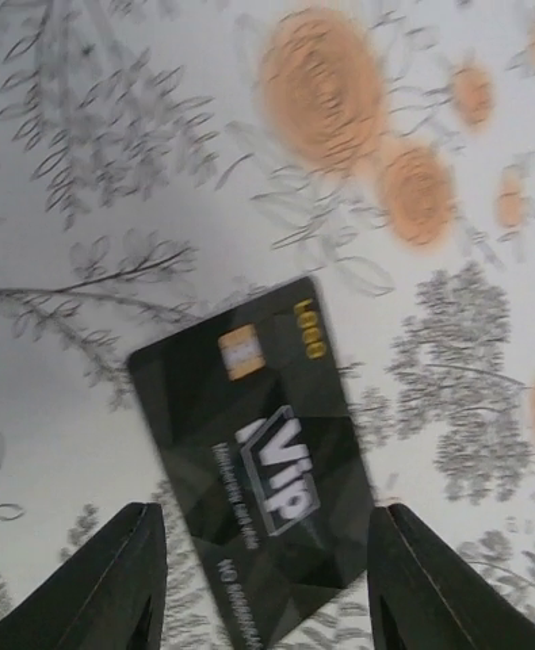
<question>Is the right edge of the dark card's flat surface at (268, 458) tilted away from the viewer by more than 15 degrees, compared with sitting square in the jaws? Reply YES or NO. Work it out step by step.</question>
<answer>Normal (right, down, forward): x=0.55, y=0.06, z=-0.83
Line between the fingertips: x=1.00, y=-0.01, z=-0.01
Result: YES</answer>
